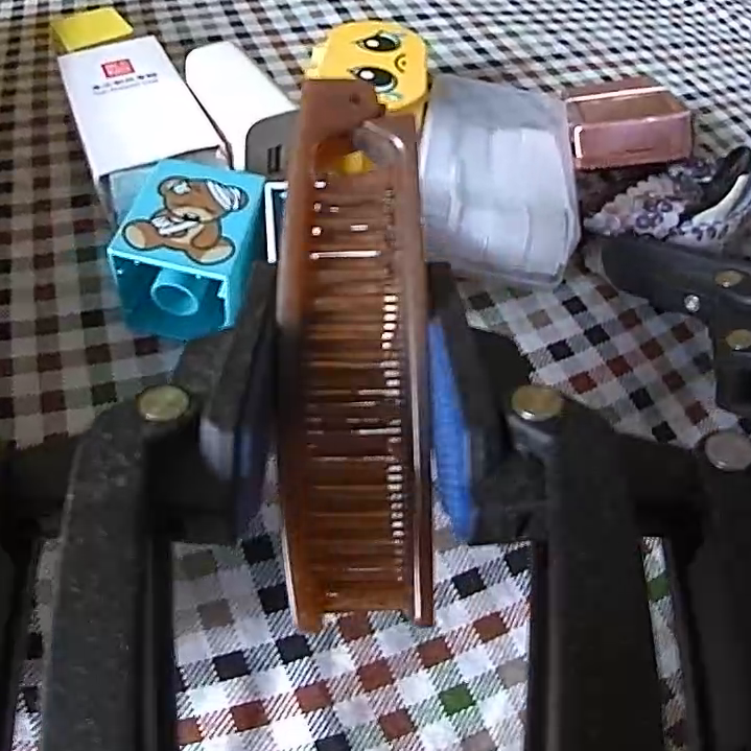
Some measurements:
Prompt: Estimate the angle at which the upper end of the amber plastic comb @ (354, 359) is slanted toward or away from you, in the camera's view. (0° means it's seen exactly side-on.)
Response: away by 5°

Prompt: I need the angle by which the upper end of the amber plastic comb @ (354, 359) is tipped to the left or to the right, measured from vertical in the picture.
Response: 0°

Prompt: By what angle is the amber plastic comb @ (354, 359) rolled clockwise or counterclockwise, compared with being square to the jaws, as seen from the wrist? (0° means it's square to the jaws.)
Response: CW by 1°

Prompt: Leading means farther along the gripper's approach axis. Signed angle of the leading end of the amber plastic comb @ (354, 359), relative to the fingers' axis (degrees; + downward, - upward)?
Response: -49

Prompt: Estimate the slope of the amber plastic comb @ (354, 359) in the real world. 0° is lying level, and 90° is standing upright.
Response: 29°

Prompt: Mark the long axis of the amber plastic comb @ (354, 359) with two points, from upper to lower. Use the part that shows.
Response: (356, 80) and (351, 632)

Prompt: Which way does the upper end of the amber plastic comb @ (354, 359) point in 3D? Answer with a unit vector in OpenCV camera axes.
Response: (0.00, -1.00, 0.04)

